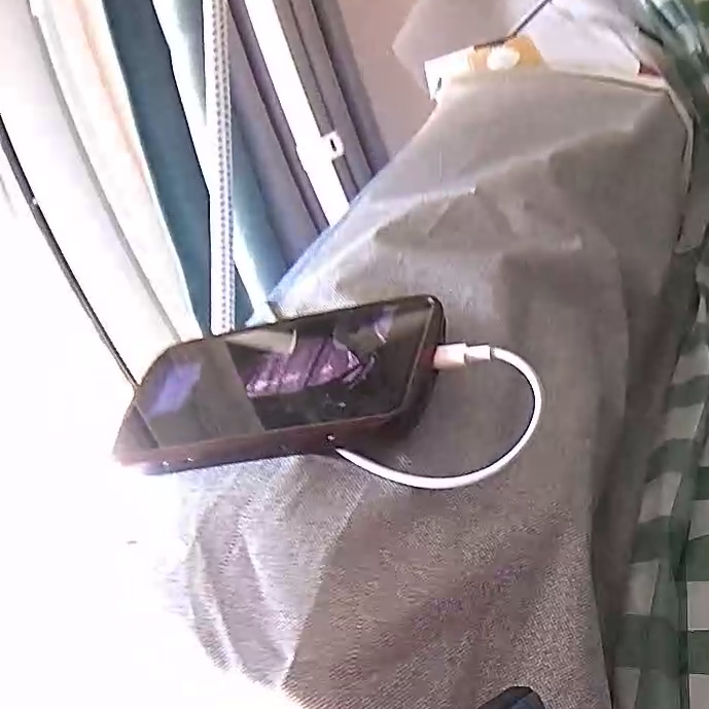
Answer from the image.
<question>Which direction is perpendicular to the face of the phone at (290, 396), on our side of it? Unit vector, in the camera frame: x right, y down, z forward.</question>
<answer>x=-0.35, y=-0.74, z=-0.57</answer>
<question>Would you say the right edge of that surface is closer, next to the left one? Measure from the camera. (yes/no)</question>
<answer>Yes</answer>
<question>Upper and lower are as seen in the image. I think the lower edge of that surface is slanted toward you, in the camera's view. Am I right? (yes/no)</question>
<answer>Yes</answer>
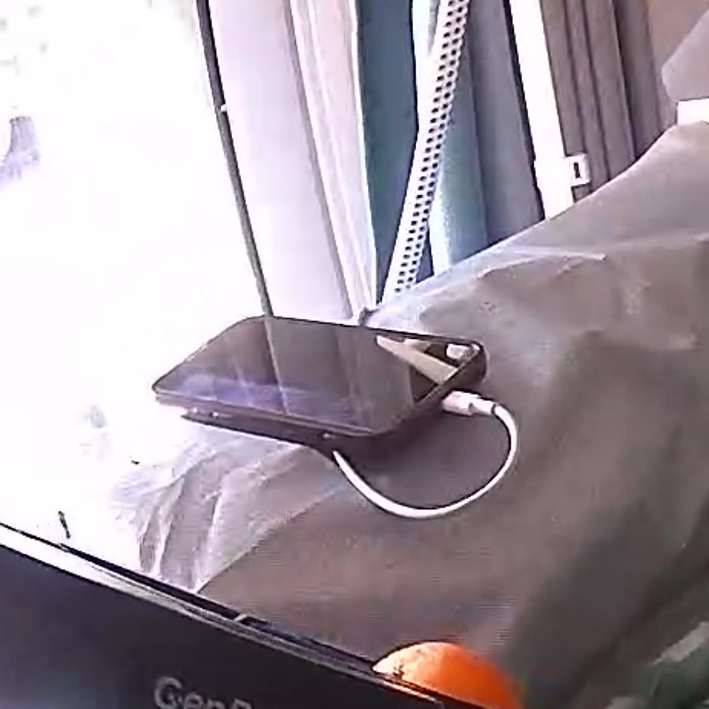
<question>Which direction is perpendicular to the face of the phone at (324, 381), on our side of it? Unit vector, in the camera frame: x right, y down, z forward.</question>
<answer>x=-0.23, y=-0.87, z=-0.43</answer>
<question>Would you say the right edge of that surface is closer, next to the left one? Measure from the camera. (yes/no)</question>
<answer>Yes</answer>
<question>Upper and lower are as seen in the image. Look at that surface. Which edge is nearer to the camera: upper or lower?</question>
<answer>The lower edge</answer>
